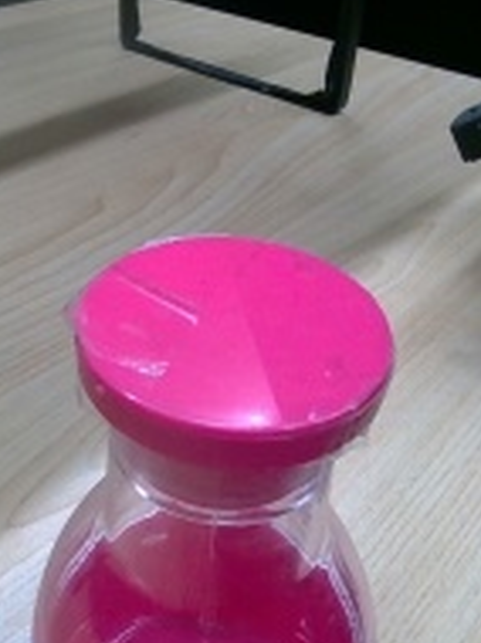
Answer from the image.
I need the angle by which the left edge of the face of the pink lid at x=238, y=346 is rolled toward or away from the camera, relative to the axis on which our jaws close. Toward the camera by 2 degrees
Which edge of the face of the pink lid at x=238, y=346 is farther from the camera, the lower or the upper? The upper edge
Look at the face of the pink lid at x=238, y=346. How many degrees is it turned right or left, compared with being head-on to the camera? Right by 8 degrees
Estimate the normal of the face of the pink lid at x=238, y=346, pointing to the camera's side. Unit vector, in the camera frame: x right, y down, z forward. (0.09, -0.78, -0.62)
